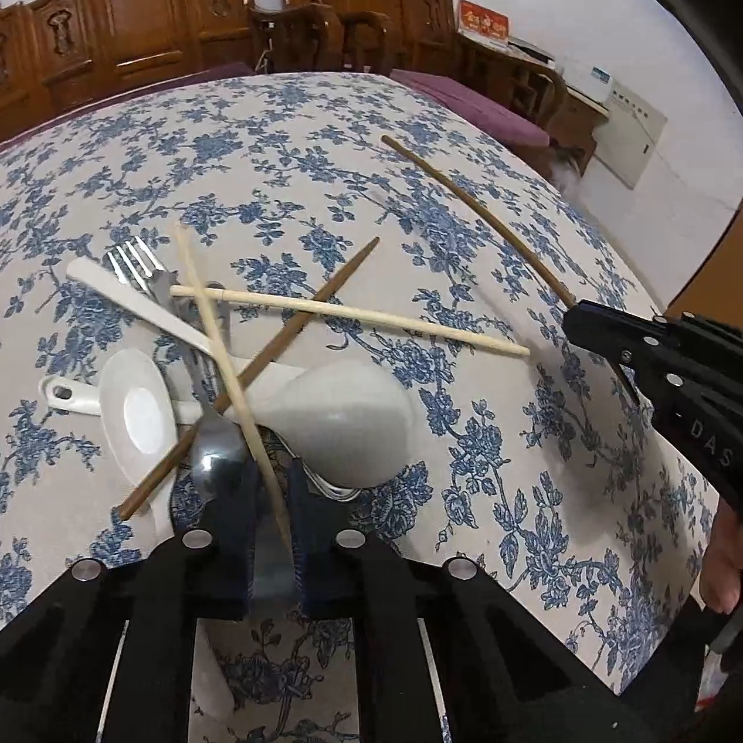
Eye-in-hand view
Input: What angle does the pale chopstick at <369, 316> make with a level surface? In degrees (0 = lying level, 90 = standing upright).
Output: 2°
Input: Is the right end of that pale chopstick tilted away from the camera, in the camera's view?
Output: yes
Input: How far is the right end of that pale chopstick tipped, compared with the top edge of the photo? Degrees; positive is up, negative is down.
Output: -11
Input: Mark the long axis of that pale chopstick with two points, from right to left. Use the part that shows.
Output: <529, 353> and <204, 291>
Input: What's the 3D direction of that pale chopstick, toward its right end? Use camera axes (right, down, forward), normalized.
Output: x=0.97, y=0.16, z=0.20
